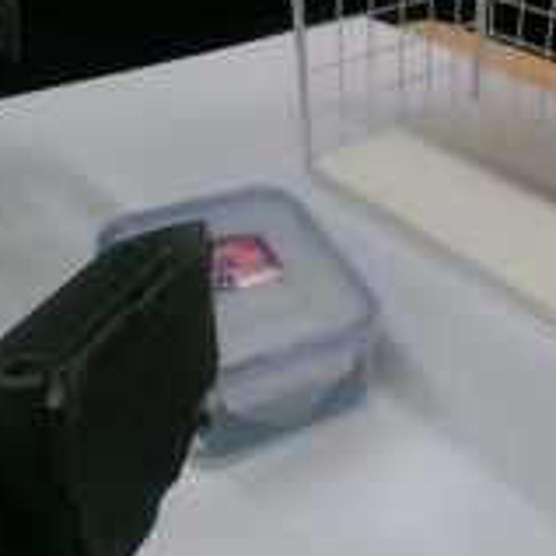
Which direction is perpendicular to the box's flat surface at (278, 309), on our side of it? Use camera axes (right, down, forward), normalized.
(-0.05, -0.80, -0.60)
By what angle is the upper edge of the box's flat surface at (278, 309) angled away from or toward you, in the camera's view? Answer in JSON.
{"direction": "away", "degrees": 51}
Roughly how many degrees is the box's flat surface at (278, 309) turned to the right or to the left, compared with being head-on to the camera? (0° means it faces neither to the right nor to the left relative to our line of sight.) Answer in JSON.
{"direction": "left", "degrees": 5}
